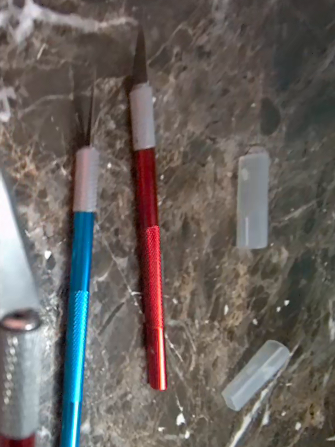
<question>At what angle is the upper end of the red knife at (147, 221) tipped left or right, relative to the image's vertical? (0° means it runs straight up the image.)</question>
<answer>Left by 3°.</answer>
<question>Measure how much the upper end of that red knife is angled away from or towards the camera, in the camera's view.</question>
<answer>Towards the camera by 6°.</answer>
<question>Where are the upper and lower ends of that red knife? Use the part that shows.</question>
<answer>(136, 28) and (157, 390)</answer>
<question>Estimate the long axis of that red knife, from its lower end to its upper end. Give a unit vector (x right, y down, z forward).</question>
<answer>[-0.08, -0.99, -0.10]</answer>
